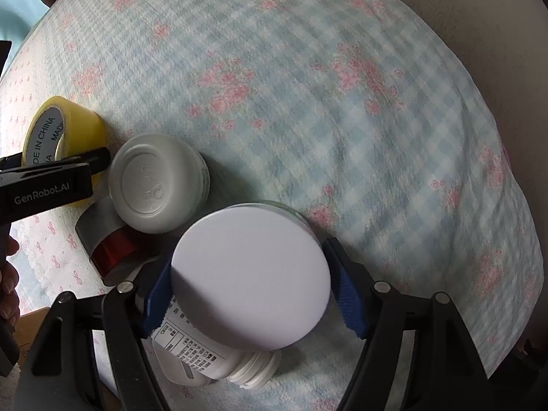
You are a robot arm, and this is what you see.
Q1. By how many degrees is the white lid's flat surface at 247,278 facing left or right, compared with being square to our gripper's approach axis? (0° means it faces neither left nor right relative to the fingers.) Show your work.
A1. Normal (right, down, forward): x=-0.08, y=0.06, z=-0.99
Fingers: x=-0.10, y=-0.35, z=0.93
Result: 11° left

